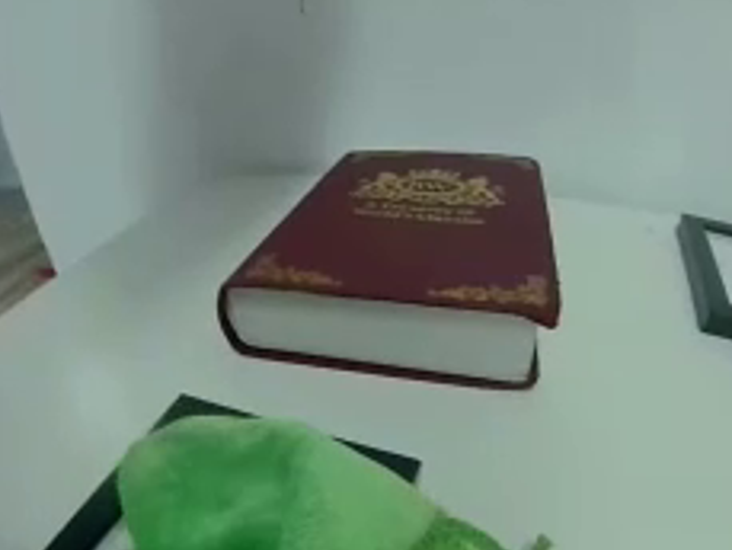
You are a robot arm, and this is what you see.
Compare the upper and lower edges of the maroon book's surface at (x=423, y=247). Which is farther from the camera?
upper

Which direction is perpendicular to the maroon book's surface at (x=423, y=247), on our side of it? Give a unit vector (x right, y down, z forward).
(-0.06, -0.87, -0.50)

